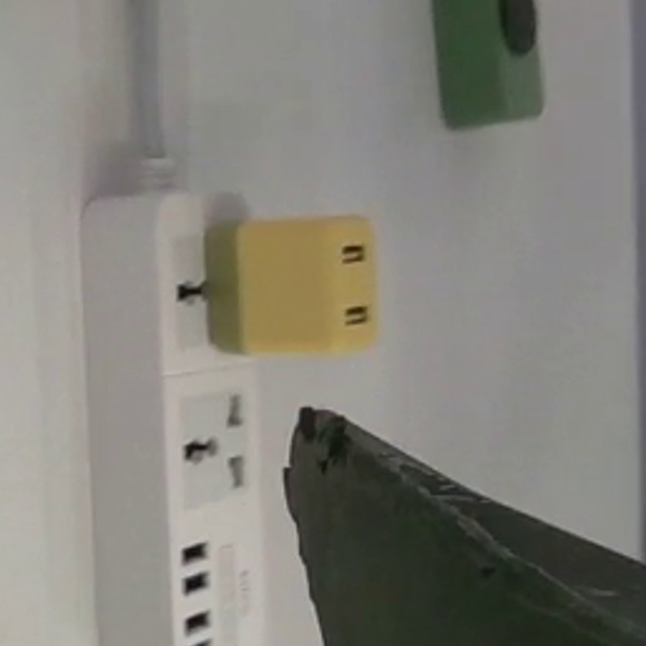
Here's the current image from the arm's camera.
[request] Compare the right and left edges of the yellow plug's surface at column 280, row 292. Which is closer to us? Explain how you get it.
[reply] Normal (right, down, forward): x=-0.46, y=0.01, z=-0.89
Result: The right edge.
